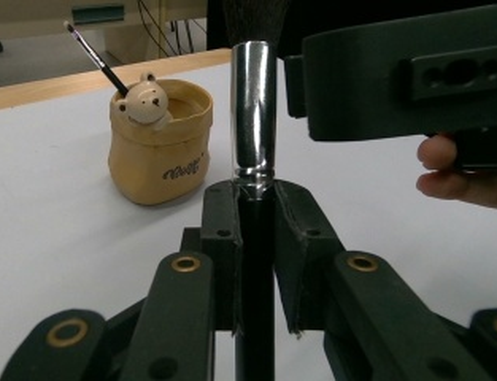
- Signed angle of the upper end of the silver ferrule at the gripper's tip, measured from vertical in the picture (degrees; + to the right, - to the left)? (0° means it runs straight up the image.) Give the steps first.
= Ends: upper (x=253, y=41); lower (x=255, y=199)
Result: -1
